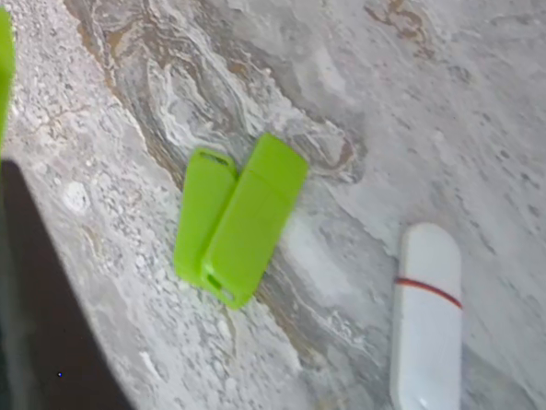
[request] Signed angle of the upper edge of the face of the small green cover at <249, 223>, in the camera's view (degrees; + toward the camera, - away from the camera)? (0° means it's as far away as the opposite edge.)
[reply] -5
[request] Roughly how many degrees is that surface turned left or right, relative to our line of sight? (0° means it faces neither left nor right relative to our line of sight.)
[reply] 19° right
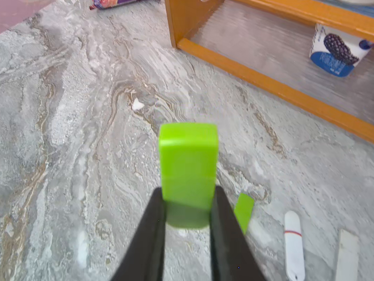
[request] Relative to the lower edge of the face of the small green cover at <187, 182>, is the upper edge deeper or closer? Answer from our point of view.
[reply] Closer
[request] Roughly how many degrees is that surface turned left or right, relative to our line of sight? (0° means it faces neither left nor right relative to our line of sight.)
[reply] 6° left
